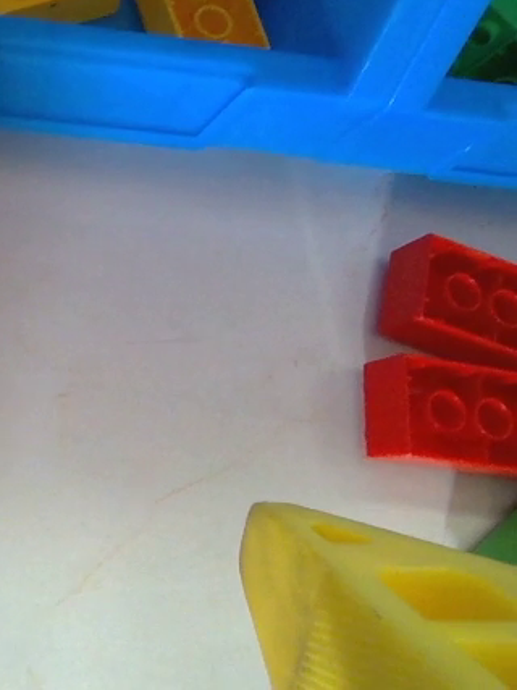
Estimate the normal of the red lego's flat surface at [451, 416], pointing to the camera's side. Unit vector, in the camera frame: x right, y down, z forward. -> x=0.53, y=-0.27, z=-0.80
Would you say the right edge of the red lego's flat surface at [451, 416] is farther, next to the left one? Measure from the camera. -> Yep.
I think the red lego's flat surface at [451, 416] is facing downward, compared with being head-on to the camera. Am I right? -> Nope.
